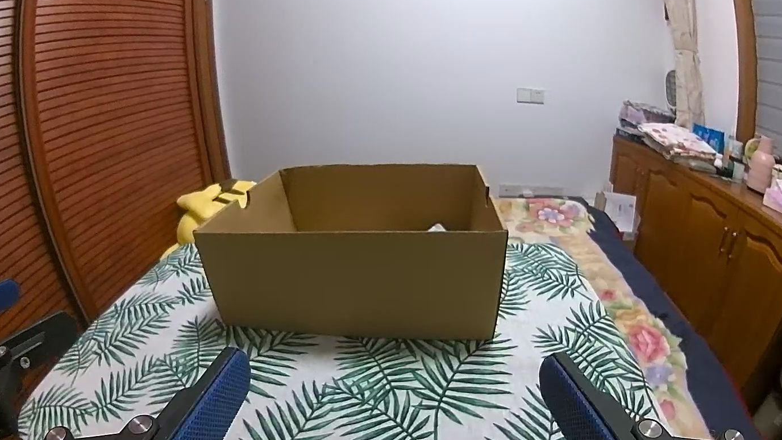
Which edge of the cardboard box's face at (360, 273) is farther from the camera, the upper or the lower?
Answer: lower
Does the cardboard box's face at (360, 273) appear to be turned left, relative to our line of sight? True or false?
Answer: true
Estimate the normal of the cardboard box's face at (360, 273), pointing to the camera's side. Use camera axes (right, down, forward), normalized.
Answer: x=-0.10, y=0.42, z=-0.90
